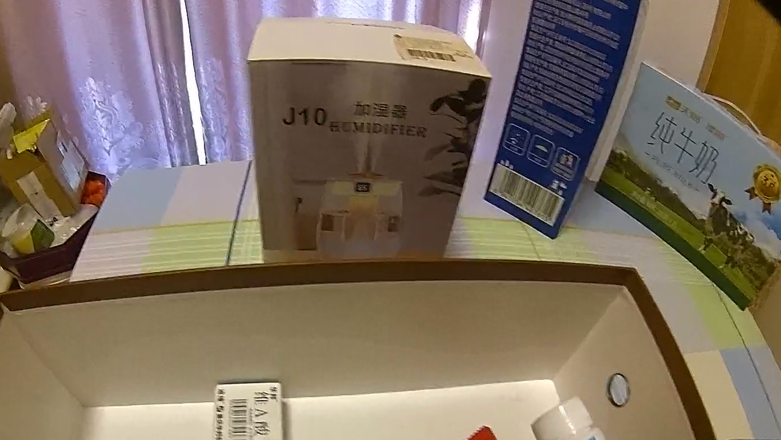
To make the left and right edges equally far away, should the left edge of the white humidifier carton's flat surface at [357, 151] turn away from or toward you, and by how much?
Turn it 5 degrees away from me.

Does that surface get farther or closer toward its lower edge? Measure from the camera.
Farther.

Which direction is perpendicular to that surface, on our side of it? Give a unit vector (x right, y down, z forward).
[0.13, 0.60, -0.79]

